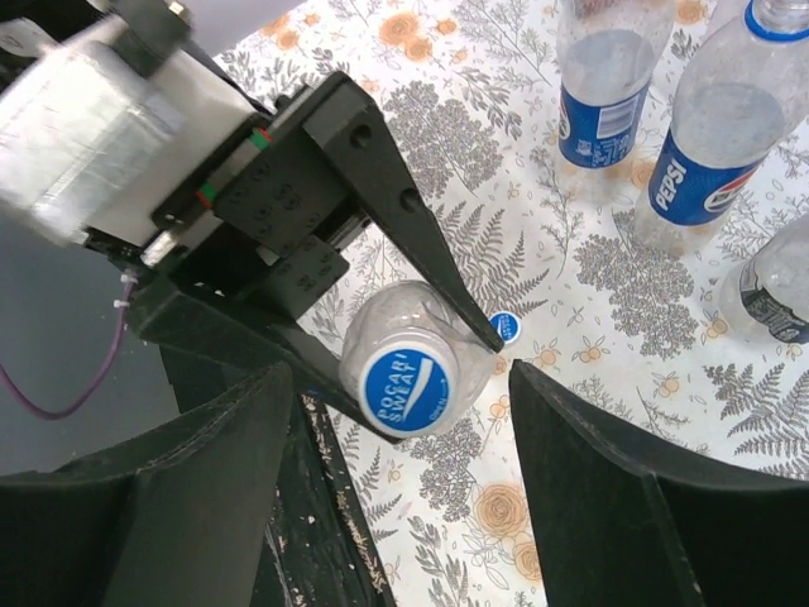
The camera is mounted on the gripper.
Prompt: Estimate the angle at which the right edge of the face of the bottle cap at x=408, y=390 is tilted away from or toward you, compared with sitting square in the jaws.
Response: 5 degrees toward me

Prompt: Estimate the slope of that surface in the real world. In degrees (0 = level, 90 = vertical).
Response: 20 degrees

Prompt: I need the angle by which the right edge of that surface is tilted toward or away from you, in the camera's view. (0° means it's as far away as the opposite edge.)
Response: 5 degrees toward me

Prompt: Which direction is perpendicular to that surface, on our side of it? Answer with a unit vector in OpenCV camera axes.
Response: (-0.10, 0.02, -0.99)

